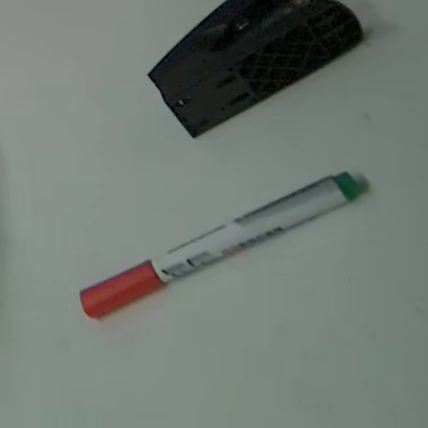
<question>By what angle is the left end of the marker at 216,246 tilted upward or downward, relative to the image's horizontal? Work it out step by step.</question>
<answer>Ends: left 82,309; right 363,176
Result: 25° downward</answer>
